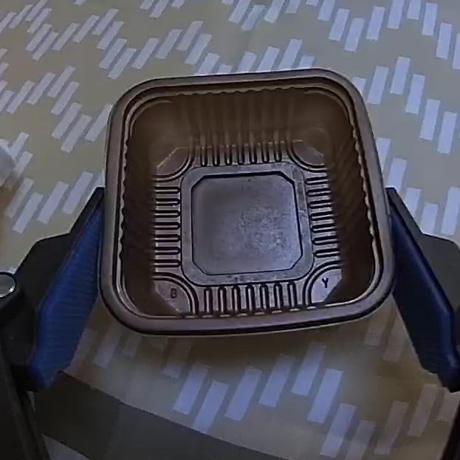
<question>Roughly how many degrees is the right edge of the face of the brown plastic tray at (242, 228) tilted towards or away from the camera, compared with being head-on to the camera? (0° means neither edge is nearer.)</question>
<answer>3° towards.</answer>
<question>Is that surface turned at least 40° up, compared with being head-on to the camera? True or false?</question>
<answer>False.</answer>
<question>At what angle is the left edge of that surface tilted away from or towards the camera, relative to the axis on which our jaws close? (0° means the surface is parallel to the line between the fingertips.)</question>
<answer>2° away.</answer>
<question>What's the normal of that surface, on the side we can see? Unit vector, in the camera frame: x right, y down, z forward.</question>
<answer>[-0.07, -0.29, -0.96]</answer>
